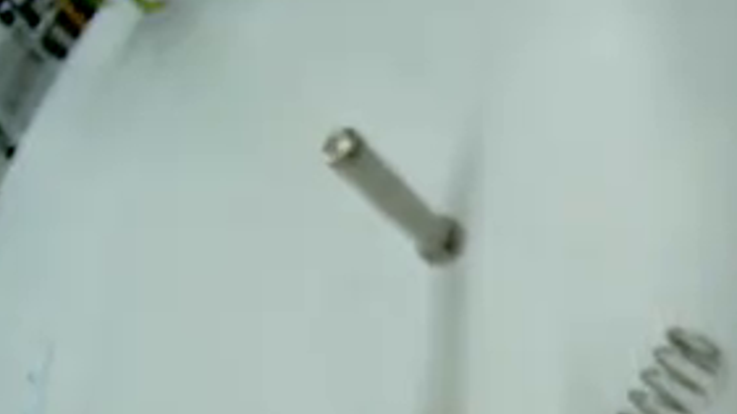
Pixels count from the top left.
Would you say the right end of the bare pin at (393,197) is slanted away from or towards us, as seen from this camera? Away
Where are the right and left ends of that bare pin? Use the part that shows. (458,255) and (329,137)
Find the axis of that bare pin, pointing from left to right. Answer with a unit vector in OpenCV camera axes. [0.59, 0.48, 0.65]
